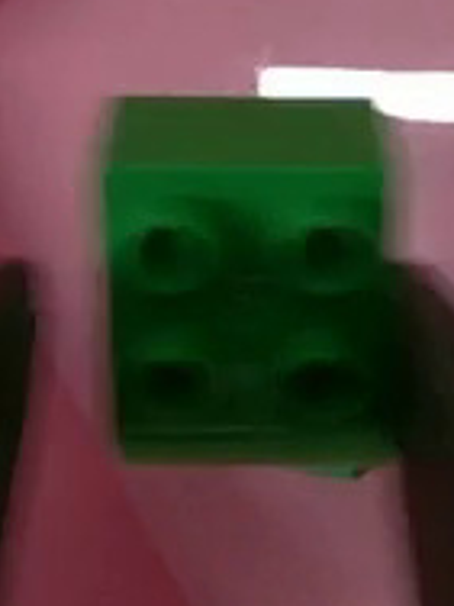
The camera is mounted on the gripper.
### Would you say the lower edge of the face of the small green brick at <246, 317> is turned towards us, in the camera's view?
no

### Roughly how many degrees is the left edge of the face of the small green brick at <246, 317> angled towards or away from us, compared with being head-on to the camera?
away by 6°

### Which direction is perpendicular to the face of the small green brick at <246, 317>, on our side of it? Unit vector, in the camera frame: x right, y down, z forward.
(-0.11, 0.32, -0.94)

